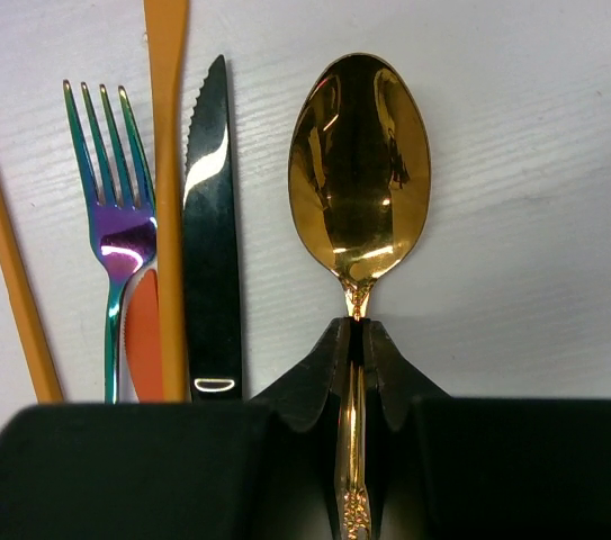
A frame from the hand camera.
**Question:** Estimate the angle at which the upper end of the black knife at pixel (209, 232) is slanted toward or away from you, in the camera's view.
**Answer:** 6° toward

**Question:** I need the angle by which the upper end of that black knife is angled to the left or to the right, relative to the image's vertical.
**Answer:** 1° left

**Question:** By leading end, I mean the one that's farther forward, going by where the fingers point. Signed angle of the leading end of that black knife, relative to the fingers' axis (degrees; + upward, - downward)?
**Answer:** 50

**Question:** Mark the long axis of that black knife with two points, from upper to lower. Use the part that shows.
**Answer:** (207, 53) and (213, 401)

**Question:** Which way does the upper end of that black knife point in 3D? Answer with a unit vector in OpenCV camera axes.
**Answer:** [0.02, -0.99, -0.16]

